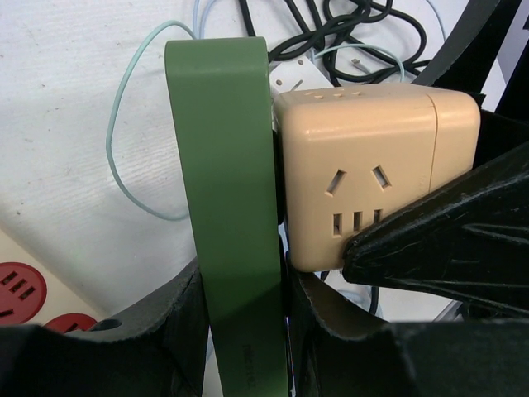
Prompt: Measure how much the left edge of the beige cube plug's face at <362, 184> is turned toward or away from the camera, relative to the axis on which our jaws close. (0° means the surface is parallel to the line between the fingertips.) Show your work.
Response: Normal (right, down, forward): (0.05, 0.43, -0.90)
Line between the fingertips: (1.00, 0.00, 0.00)
Result: Toward the camera by 3 deg.

